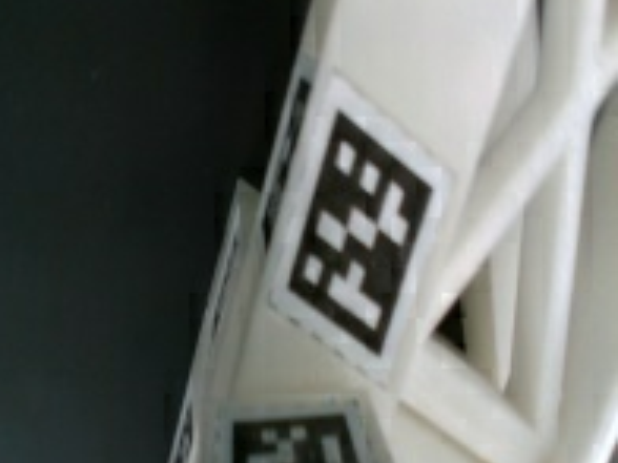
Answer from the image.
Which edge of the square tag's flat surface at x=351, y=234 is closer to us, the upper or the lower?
the upper edge
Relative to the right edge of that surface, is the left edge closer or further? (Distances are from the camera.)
closer
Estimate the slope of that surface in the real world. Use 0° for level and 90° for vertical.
2 degrees
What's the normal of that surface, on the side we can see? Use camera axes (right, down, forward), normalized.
(0.12, 0.20, -0.97)
